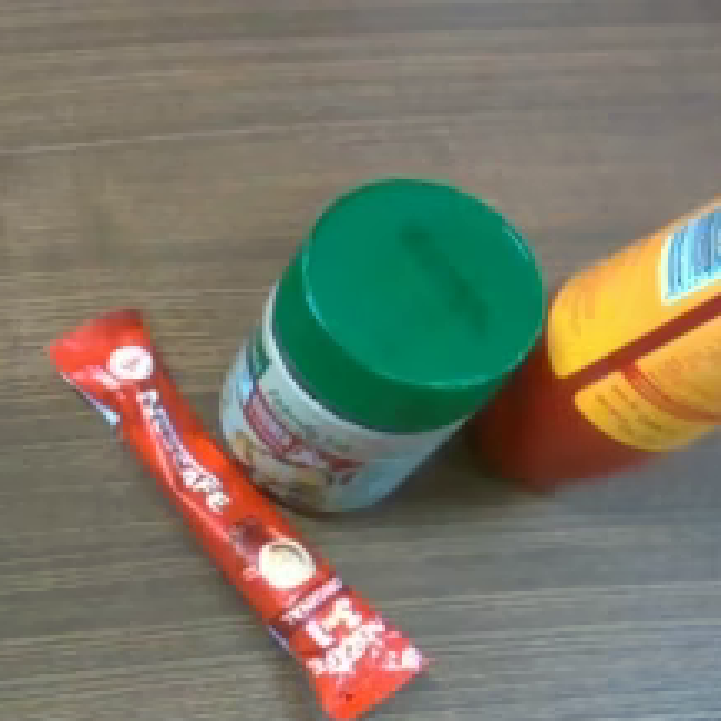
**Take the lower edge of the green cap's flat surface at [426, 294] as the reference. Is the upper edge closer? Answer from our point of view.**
no

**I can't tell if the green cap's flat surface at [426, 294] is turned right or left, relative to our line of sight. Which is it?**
right

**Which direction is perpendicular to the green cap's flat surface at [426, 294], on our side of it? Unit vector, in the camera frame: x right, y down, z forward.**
x=0.30, y=-0.46, z=-0.84

